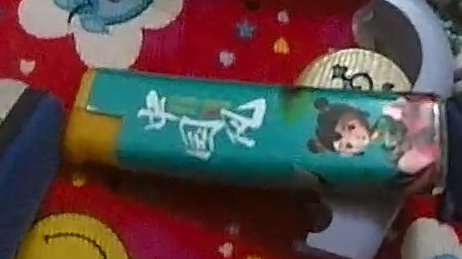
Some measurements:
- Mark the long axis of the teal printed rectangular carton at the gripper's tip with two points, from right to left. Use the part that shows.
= (446,146) and (68,112)
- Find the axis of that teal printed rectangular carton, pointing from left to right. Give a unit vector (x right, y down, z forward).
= [0.99, 0.10, -0.11]
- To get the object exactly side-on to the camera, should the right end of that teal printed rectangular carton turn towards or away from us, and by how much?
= turn it away from us by 4 degrees
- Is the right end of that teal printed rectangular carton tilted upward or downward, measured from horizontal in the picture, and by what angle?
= down by 5 degrees
